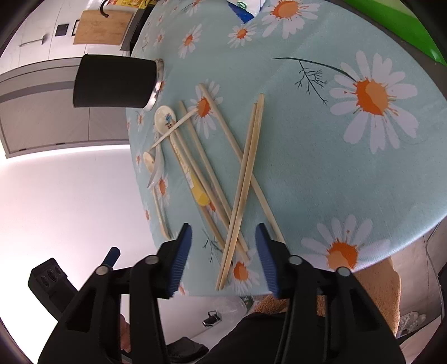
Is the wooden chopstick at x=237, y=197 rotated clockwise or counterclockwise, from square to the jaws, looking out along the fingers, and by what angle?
9° clockwise.
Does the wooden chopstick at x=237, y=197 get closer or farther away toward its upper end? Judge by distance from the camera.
Closer.
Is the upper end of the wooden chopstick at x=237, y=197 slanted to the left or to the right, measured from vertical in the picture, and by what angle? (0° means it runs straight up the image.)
11° to the right.
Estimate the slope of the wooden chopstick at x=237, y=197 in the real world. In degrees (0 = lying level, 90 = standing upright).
1°.
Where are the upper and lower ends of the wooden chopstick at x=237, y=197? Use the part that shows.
x=254, y=103 and x=217, y=290
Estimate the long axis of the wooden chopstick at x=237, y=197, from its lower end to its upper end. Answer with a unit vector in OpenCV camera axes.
[0.16, -0.95, -0.26]
